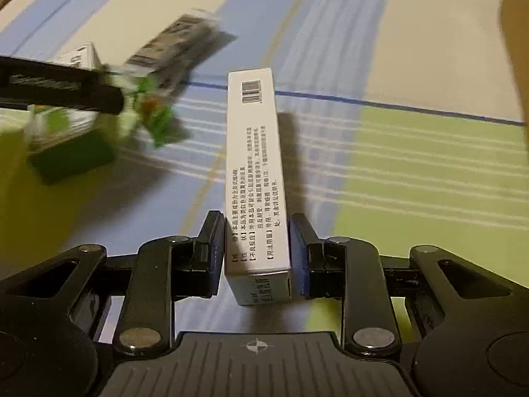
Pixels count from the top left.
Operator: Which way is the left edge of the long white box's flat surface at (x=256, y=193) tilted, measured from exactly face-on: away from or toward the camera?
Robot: Away.
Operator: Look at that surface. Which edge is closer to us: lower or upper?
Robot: Lower.
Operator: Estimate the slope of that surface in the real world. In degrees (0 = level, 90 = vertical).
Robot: 3 deg.
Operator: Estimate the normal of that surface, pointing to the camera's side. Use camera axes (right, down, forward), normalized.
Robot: [-0.14, -0.56, -0.81]
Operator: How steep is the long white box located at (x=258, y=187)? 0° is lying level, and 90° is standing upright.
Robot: 4 deg.
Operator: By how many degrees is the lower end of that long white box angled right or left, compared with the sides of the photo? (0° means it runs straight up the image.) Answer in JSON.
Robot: {"direction": "none", "degrees": 0}
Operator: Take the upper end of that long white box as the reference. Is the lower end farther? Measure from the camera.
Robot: No.
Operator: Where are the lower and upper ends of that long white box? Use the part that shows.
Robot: (x=258, y=305) and (x=258, y=68)
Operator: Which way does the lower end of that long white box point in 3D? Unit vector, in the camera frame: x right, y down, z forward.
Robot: [0.01, 0.82, -0.57]
